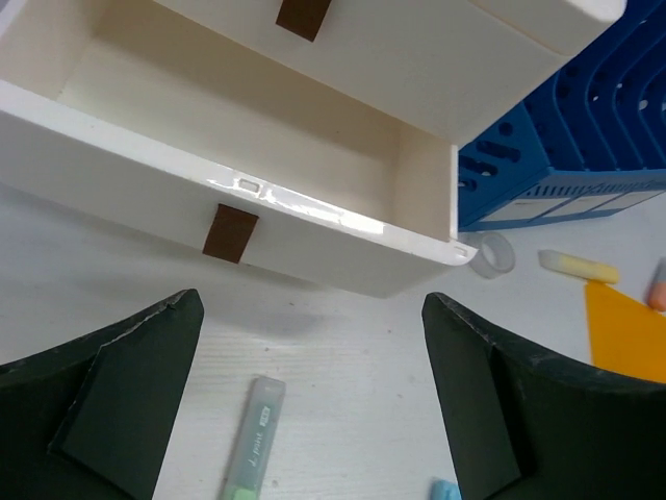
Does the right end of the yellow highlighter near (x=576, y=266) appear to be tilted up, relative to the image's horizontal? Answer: Nope.
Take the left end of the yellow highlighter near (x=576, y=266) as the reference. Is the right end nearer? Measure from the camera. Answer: Nope.
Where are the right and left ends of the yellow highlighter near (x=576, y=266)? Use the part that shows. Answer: (x=619, y=277) and (x=537, y=257)
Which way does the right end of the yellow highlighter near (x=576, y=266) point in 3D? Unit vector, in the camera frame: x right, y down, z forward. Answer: x=0.94, y=0.20, z=0.28
